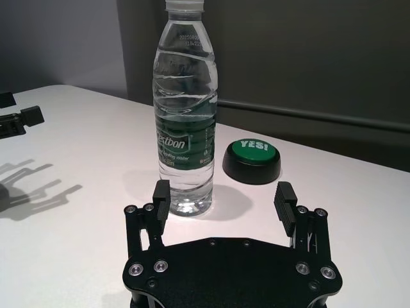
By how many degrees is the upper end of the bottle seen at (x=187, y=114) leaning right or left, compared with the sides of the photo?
2 degrees left
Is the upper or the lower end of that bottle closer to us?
the upper end
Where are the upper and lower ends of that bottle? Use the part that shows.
(x=182, y=0) and (x=192, y=215)
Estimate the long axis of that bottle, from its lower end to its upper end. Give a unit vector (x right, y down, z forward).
x=-0.01, y=-0.89, z=-0.46
